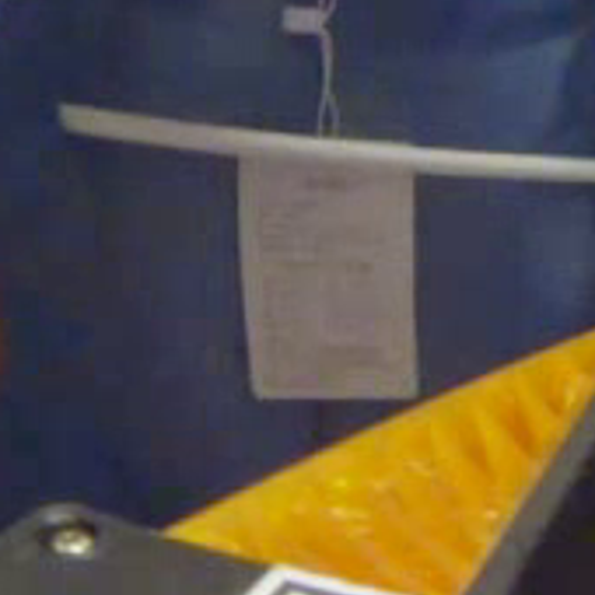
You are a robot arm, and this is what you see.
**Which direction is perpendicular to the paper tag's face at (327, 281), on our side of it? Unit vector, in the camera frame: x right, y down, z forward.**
(0.22, 0.37, -0.90)

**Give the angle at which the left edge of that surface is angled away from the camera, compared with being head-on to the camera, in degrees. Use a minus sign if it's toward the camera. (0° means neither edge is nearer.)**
-15

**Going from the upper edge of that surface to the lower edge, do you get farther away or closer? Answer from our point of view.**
farther away

